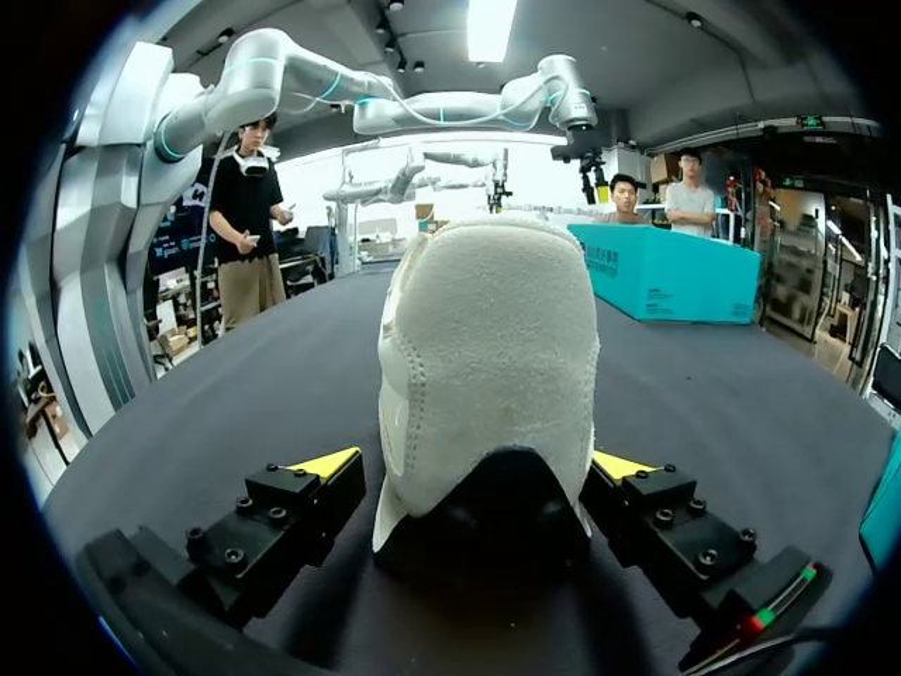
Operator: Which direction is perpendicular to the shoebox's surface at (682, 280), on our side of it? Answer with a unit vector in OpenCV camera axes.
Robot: x=-0.07, y=0.38, z=-0.92
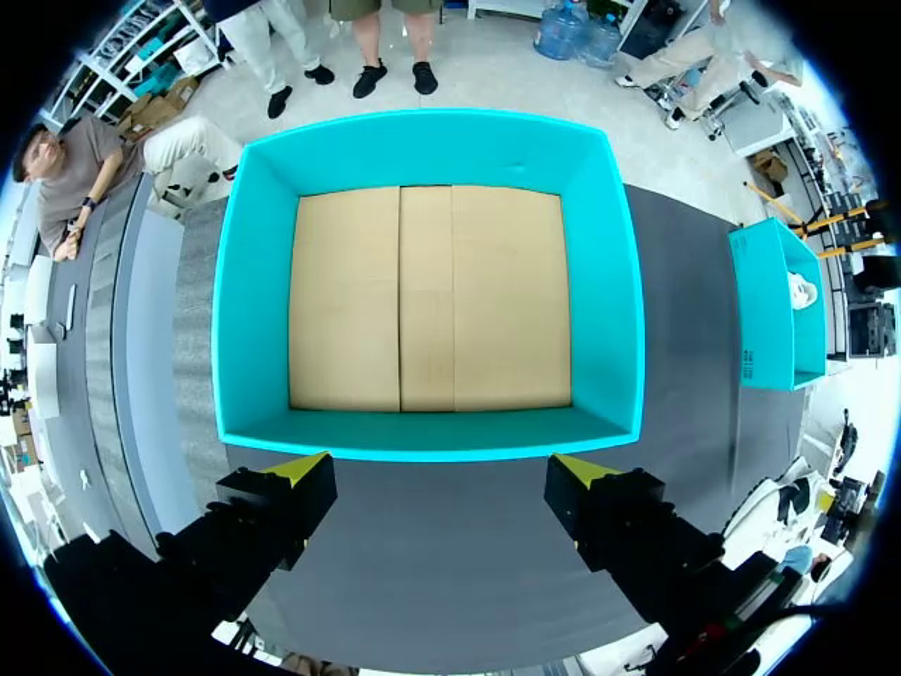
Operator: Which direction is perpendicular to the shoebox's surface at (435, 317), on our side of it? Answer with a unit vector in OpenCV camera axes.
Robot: x=0.04, y=-0.02, z=-1.00
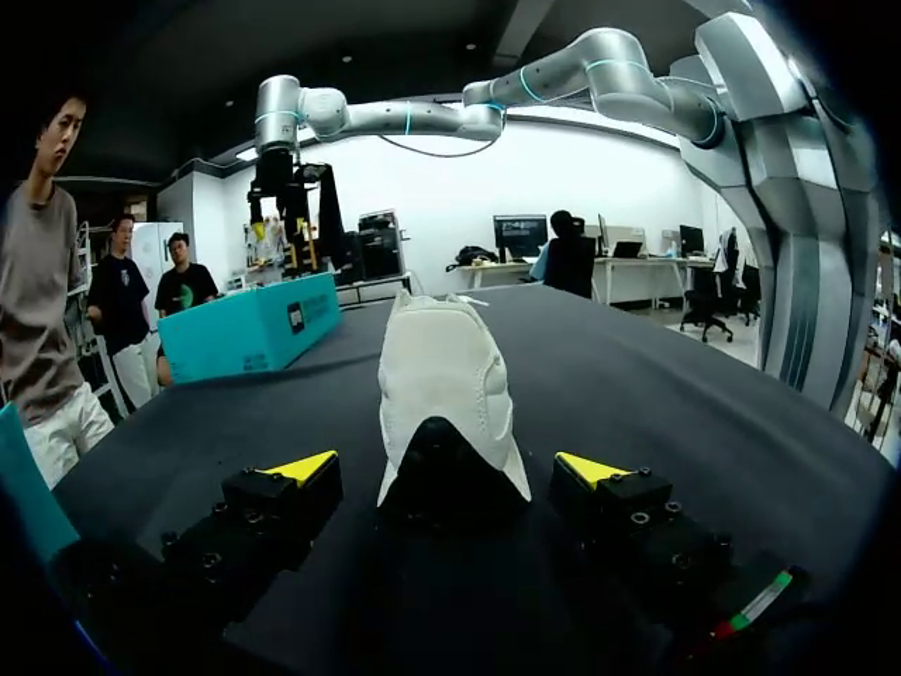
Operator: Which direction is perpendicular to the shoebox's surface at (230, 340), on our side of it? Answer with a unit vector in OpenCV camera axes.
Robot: x=0.05, y=0.29, z=-0.96
